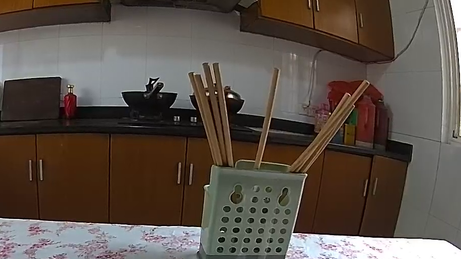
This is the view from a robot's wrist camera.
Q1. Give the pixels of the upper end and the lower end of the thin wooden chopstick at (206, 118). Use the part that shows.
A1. (192, 72) and (218, 165)

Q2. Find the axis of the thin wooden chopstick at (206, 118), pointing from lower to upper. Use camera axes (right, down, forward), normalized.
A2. [-0.19, -0.88, -0.43]

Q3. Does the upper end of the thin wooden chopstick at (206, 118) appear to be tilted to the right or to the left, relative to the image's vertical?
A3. left

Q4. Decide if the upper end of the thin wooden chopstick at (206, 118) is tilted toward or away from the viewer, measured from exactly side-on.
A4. toward

